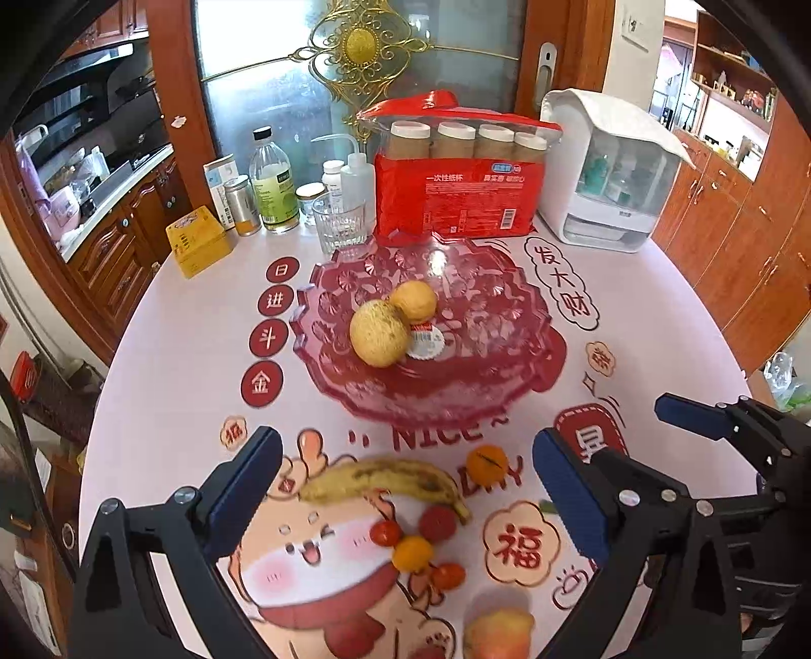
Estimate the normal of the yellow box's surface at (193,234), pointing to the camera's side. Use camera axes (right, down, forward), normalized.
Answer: x=0.03, y=-0.63, z=-0.78
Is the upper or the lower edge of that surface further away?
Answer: the upper edge
